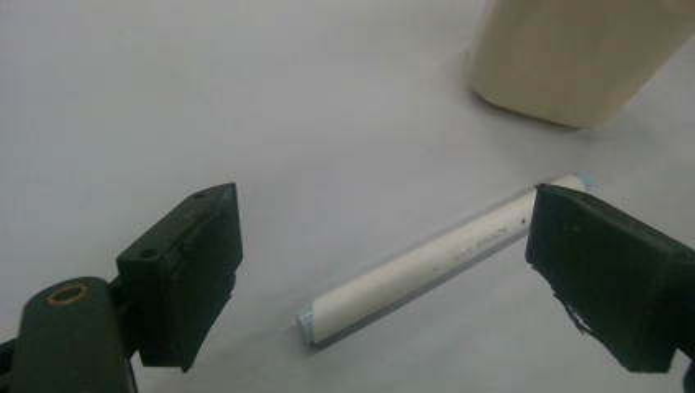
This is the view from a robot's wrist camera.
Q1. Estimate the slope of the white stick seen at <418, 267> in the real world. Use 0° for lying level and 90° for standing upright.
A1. 1 degree.

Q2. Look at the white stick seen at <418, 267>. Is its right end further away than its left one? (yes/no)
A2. Yes.

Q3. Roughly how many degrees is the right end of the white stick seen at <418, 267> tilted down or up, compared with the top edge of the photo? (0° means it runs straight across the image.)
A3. Up by 28 degrees.

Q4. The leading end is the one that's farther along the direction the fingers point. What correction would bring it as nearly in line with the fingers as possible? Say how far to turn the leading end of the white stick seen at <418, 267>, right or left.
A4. Turn it left by 62 degrees.

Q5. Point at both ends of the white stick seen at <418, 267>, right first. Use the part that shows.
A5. <542, 202> and <302, 328>

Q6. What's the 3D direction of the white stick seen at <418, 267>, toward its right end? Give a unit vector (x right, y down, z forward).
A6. [0.86, -0.33, 0.38]

